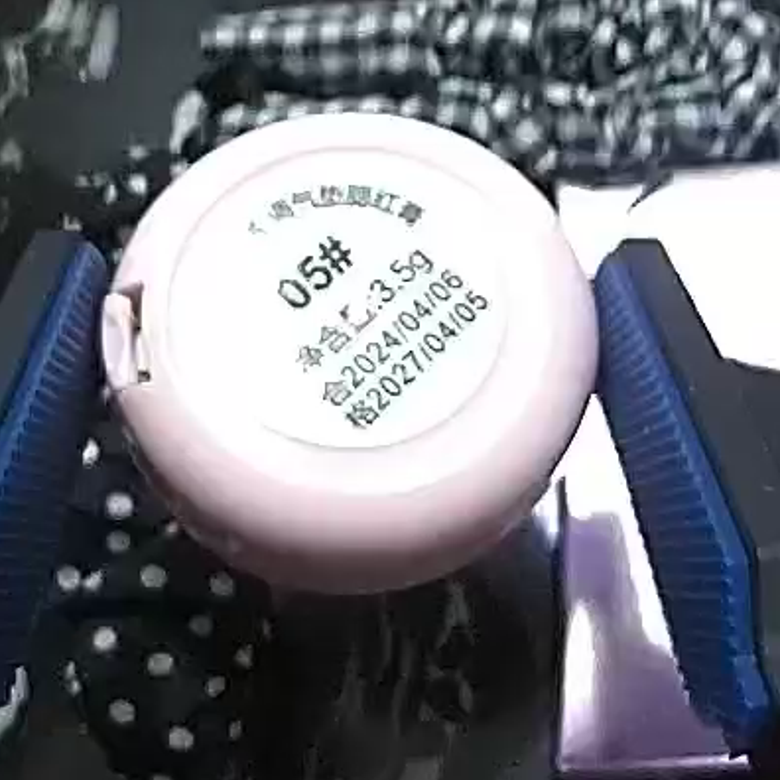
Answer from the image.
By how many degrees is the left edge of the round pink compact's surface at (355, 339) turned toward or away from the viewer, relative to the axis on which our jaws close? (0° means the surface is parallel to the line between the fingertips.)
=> 0°
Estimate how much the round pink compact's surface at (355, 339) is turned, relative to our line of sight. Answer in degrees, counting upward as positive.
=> 21
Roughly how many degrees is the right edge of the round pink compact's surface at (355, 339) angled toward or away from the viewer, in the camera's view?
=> 1° away from the viewer
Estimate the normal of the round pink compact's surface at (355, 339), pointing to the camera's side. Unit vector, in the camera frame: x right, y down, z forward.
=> x=0.04, y=-0.32, z=-0.95
